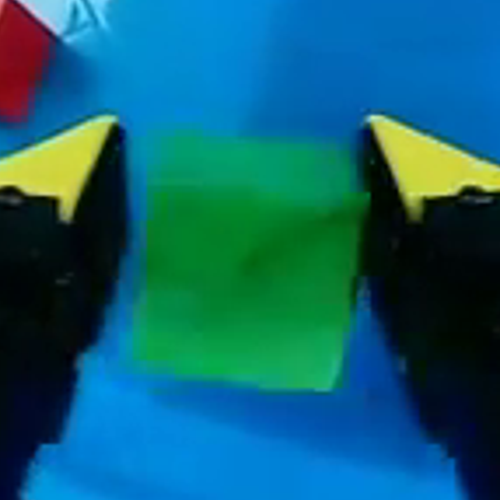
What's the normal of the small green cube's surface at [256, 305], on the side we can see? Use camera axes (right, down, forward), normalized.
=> (-0.14, 0.51, -0.85)
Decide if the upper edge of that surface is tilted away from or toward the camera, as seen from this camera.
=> Toward.
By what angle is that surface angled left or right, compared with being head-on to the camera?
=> Left by 9°.
